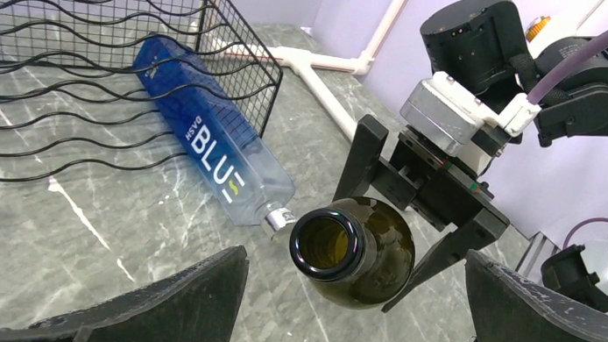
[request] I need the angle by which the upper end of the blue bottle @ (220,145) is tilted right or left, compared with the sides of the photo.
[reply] 36 degrees left
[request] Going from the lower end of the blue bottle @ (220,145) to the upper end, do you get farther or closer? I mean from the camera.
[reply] farther
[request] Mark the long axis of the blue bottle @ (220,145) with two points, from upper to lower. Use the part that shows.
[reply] (145,40) and (284,233)
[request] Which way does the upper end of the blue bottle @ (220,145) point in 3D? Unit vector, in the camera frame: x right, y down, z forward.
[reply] [-0.55, -0.69, 0.47]
